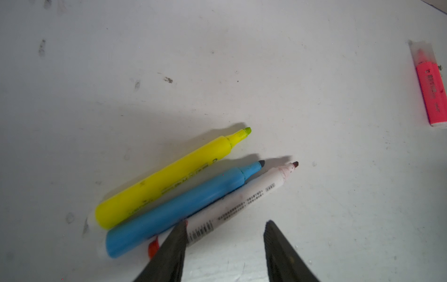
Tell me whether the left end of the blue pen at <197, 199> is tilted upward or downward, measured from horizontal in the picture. Down.
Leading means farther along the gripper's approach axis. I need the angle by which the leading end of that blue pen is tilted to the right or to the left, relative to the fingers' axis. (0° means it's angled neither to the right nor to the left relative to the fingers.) 62° right.
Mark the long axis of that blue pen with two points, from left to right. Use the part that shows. <105, 249> and <264, 162>
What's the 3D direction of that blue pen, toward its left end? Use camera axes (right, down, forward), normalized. [-0.87, 0.36, -0.34]
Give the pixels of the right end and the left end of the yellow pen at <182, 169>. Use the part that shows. <250, 128> and <86, 226>
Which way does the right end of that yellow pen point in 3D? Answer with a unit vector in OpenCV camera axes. [0.83, -0.45, 0.33]
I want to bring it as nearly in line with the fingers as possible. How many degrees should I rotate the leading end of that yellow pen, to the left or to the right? Turn it 59° left.
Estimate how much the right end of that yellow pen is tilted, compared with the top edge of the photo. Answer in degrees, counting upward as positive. 31
